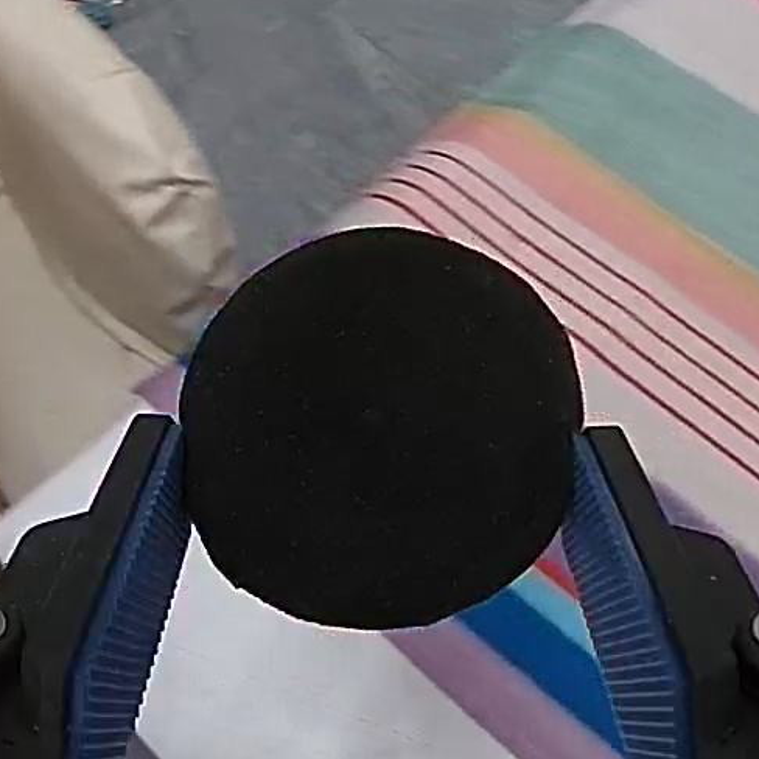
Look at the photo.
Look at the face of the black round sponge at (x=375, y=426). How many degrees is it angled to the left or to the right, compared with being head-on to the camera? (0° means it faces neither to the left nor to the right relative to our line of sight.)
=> To the left by 1°.
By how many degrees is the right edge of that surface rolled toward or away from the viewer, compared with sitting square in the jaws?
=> Toward the viewer by 2°.
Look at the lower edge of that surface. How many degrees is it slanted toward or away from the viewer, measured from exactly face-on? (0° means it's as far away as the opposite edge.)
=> Toward the viewer by 7°.
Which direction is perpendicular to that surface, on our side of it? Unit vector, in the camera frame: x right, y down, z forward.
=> [-0.01, -0.16, -0.99]
